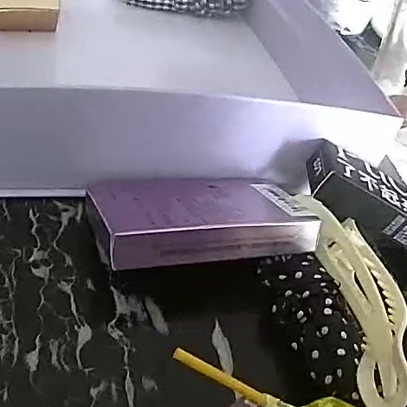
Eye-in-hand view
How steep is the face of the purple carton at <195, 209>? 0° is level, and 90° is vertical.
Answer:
22 degrees
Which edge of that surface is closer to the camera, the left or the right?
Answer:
the left edge
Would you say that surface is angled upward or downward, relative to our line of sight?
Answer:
upward
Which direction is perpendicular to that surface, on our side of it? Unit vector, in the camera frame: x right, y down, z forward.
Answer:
(0.13, -0.91, -0.41)
